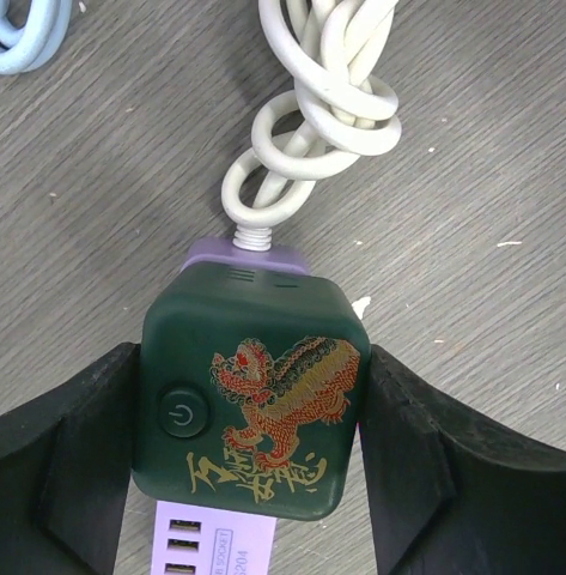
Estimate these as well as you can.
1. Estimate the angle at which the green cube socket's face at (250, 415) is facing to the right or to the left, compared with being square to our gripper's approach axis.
4 degrees to the left
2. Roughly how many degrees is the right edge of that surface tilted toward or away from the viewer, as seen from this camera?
3 degrees toward the viewer
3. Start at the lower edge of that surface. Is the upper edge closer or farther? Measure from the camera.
closer
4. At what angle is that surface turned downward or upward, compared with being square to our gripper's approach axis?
39 degrees upward
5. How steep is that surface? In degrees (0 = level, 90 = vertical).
6 degrees
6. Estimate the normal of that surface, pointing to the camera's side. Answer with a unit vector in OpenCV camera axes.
(0.01, 0.18, -0.98)
